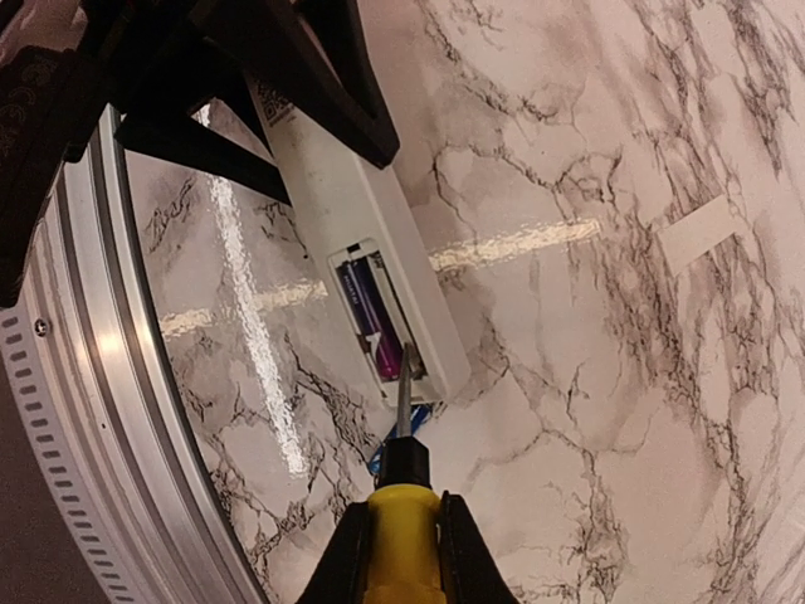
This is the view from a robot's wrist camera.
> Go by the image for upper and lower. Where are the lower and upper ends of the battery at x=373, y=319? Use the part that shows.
x=397, y=378 and x=349, y=260
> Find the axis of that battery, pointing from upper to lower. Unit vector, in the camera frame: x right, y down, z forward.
x=0.37, y=0.93, z=0.08
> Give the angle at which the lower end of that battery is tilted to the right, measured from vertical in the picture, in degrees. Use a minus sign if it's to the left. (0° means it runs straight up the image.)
22
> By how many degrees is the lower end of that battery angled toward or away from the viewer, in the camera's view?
Away by 6 deg.
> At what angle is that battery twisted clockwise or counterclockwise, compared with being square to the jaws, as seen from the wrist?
CCW by 23 deg.
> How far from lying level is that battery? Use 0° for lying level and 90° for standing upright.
1 deg.
